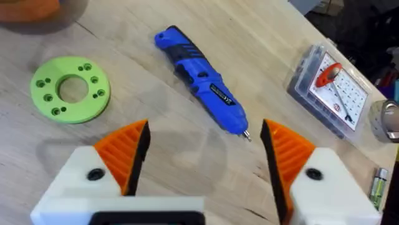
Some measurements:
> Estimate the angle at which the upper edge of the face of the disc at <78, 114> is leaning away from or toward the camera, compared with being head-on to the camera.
away from the camera by 6 degrees
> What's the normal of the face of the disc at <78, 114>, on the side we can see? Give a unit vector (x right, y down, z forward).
x=0.38, y=-0.11, z=-0.92
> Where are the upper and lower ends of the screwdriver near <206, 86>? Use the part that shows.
<162, 29> and <249, 141>
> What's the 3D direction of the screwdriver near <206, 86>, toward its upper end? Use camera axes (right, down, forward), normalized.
x=-0.62, y=-0.78, z=-0.10
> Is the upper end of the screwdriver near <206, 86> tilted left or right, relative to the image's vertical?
left
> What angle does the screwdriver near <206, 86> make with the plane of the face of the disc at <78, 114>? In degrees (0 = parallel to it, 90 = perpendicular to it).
4 degrees
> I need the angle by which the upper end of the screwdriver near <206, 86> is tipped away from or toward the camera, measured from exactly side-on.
toward the camera by 2 degrees
